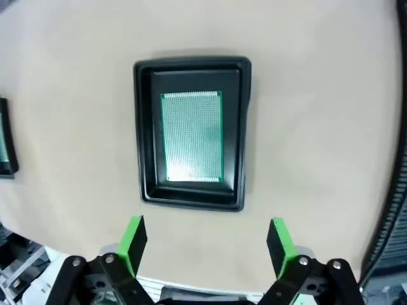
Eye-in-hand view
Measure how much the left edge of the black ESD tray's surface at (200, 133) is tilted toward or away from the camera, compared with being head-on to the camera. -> 12° away
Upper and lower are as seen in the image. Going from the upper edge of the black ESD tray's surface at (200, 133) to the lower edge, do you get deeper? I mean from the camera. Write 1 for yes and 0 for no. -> 1
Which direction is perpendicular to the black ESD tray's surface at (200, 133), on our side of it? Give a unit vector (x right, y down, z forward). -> [-0.18, 0.27, -0.95]
